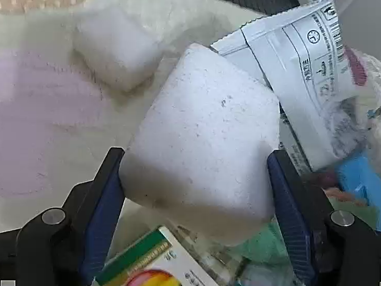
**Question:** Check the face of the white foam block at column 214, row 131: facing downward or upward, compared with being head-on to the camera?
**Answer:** Up.

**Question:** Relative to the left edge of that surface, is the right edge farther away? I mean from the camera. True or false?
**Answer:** True.

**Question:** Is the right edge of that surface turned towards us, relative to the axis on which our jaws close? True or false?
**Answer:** False.

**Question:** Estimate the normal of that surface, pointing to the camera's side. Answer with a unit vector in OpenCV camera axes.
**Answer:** x=0.39, y=-0.56, z=-0.74

